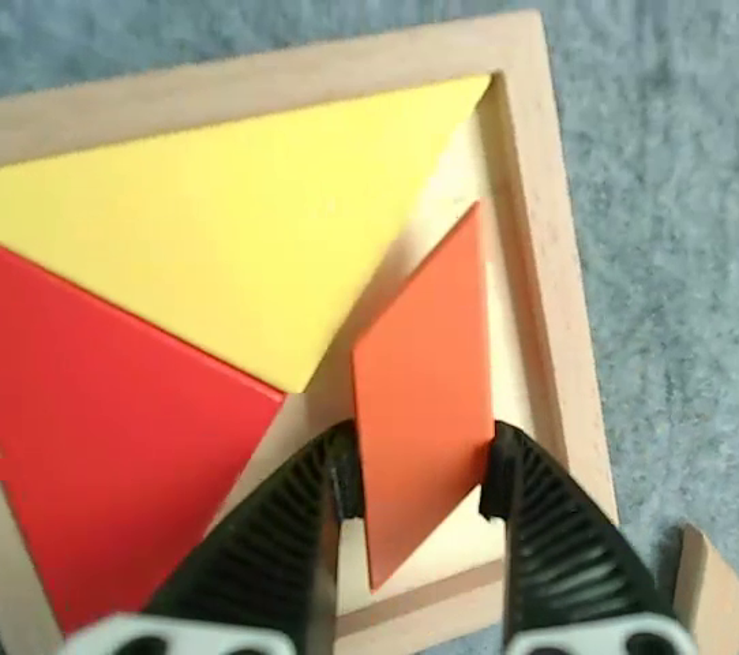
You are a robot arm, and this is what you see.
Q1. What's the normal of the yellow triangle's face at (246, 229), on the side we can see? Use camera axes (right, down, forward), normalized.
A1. x=0.13, y=0.20, z=-0.97

